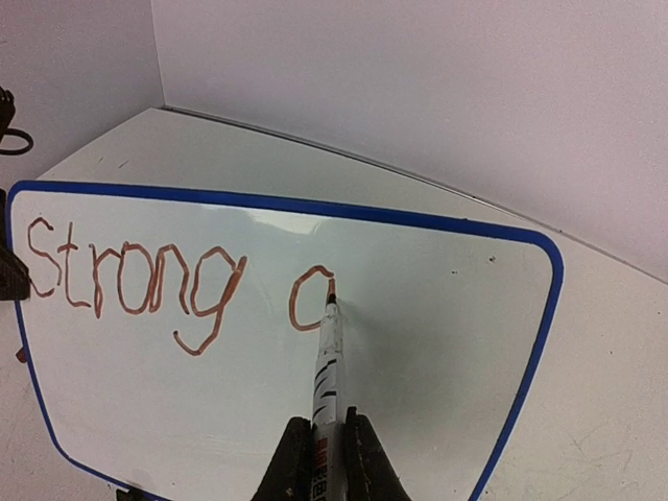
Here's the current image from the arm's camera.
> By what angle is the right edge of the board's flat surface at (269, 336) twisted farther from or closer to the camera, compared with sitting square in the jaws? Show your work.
Normal (right, down, forward): (-0.06, 0.23, -0.97)
Line between the fingertips: (1.00, -0.01, 0.02)
Result: 5° closer to the camera
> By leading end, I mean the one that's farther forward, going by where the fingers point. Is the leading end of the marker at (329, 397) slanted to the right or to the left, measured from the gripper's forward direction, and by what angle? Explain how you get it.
Ends: upper (332, 293); lower (325, 500)
Axis, lower to upper (right, down, forward): (0.01, -0.34, 0.94)
Fingers: (-0.02, -0.44, 0.90)
Result: 2° to the right
